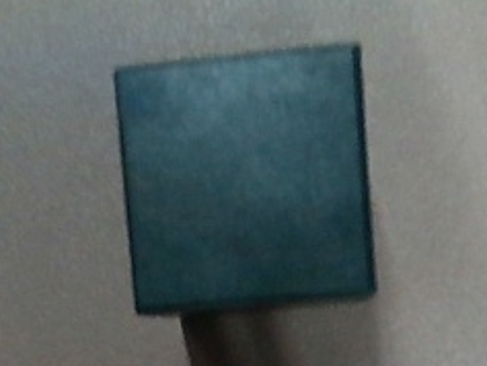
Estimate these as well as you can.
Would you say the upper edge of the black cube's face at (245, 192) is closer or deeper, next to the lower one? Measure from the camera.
deeper
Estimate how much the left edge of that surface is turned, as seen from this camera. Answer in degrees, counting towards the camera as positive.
-6
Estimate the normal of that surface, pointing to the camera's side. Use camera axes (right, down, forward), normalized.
(-0.10, -0.15, -0.98)
